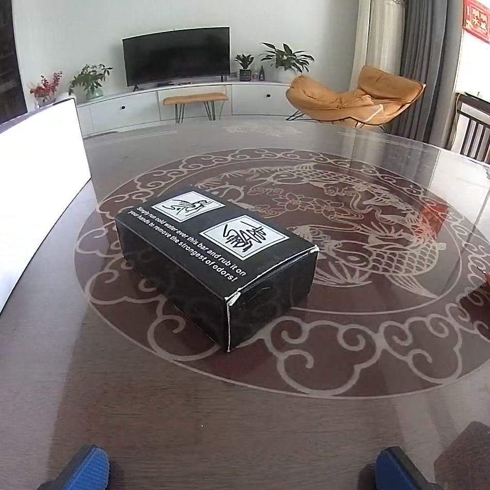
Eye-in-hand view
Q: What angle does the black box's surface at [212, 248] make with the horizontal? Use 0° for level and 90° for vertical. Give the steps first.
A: Normal (right, down, forward): x=-0.01, y=-0.82, z=-0.58
Up: x=0.01, y=-0.83, z=-0.56
Result: 2°
